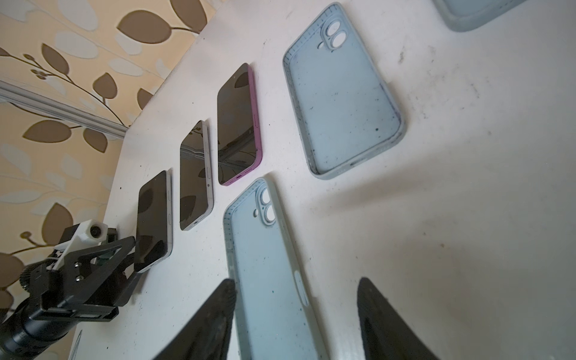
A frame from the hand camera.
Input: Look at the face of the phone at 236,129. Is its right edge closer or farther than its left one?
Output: Closer.
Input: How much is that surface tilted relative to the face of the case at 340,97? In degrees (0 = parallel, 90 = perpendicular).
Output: 1 degree.
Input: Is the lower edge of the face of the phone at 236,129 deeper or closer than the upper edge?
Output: Closer.
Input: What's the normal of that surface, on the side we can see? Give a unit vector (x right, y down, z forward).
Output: x=-0.64, y=-0.21, z=-0.74
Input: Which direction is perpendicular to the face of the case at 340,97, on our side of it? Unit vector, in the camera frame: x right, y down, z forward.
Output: x=-0.64, y=-0.24, z=-0.73
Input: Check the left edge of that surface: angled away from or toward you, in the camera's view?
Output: Away from me.
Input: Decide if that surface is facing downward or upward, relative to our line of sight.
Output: Upward.
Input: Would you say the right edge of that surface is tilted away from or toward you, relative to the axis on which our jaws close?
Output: Toward me.
